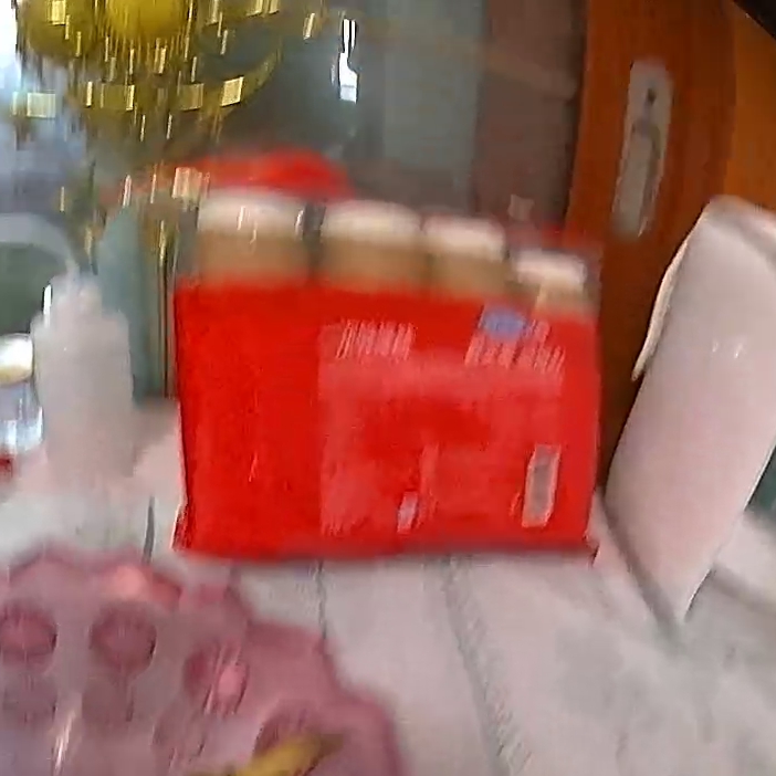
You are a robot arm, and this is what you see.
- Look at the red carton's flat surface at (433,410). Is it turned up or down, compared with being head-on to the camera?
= Down
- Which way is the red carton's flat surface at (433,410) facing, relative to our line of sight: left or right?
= Right
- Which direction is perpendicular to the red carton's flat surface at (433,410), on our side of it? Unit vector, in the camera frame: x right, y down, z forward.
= [0.48, 0.12, -0.87]
